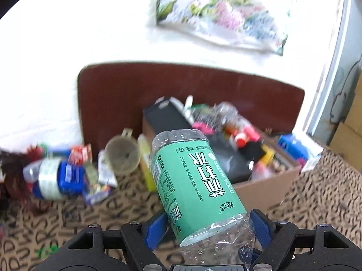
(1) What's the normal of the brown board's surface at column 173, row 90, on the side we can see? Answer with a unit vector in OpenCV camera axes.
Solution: x=0.39, y=0.42, z=-0.82
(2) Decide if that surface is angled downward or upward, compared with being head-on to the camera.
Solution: Downward
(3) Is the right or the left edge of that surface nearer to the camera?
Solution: The left edge
